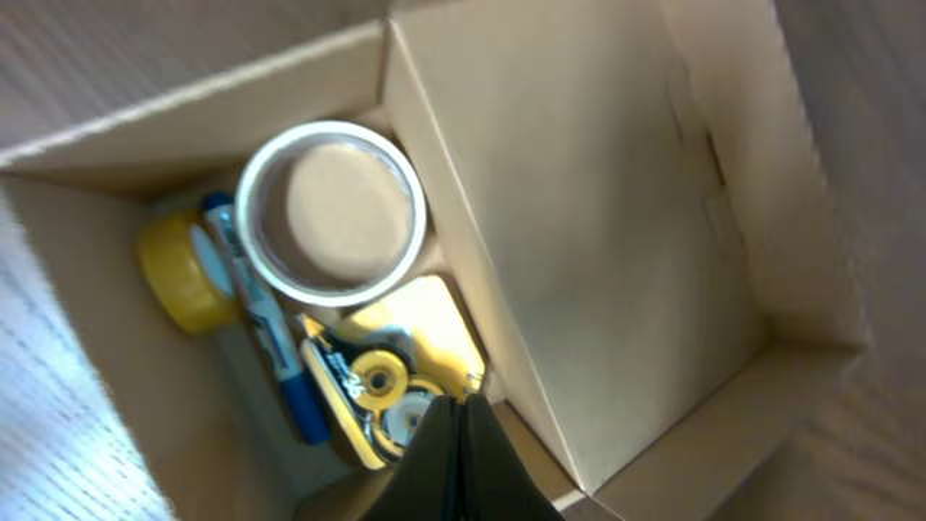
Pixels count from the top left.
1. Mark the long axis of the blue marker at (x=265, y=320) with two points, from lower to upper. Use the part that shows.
(x=322, y=442) and (x=208, y=194)
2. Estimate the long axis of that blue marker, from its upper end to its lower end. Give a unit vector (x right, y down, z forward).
(0.33, 0.92, 0.20)
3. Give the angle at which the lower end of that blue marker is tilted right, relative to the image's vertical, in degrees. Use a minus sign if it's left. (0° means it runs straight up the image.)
25
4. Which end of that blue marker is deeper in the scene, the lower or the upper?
The lower end.
